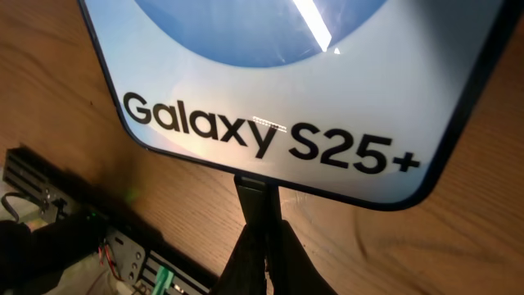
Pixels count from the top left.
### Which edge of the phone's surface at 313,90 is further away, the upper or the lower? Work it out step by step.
Normal (right, down, forward): (-0.27, 0.47, -0.84)
Result: lower

